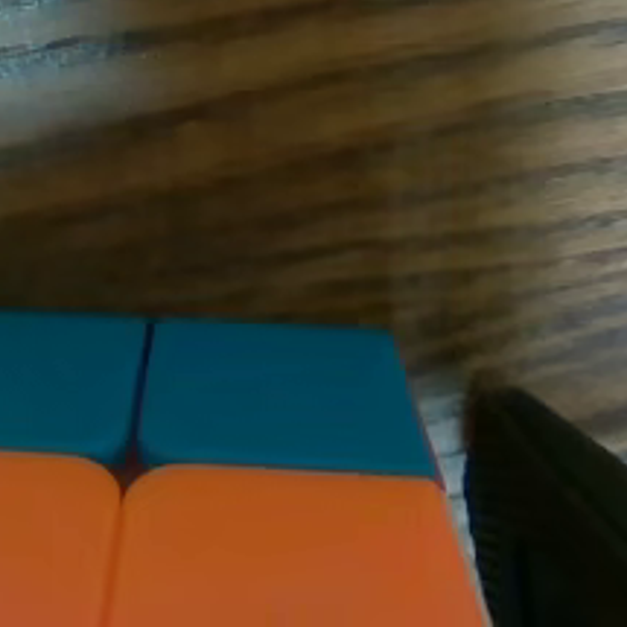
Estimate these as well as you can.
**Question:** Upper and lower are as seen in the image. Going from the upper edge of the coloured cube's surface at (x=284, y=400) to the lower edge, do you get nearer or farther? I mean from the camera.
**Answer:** Nearer.

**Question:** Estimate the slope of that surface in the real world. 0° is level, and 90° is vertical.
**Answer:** 88°.

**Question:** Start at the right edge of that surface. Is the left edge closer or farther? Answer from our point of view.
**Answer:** Closer.

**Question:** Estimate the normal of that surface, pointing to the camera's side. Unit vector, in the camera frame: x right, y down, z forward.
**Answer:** (0.08, -0.91, -0.42)

